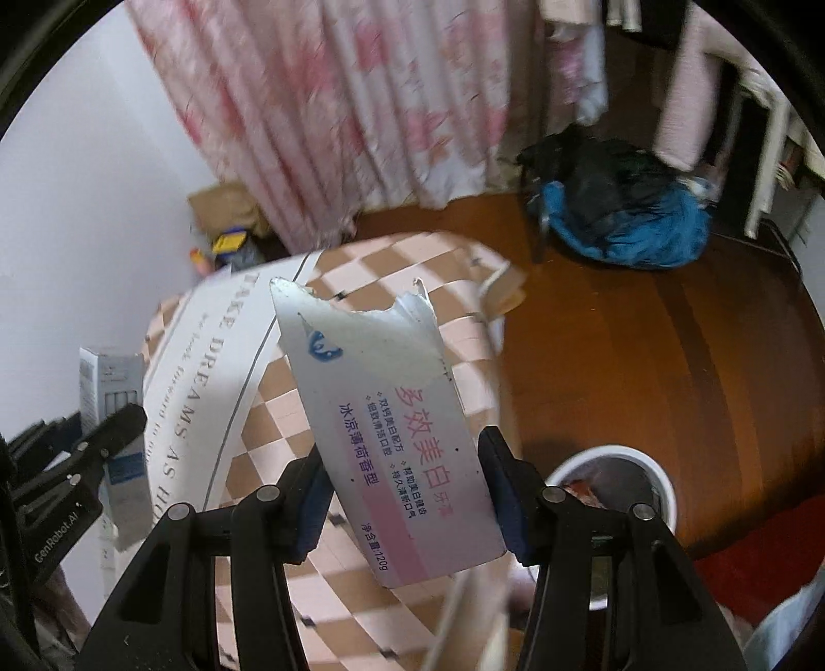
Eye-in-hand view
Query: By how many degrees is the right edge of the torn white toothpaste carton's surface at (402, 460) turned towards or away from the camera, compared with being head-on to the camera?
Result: 0 deg
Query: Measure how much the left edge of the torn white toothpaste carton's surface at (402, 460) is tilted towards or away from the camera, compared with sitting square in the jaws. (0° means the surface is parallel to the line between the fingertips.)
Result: 1 deg towards the camera
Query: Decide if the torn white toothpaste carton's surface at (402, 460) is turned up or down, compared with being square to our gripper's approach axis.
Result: Up
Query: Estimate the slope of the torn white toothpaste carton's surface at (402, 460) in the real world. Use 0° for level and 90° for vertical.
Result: 22 deg
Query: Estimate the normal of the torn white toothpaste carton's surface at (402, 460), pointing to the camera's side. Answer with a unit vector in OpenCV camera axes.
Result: (0.03, -0.19, -0.98)
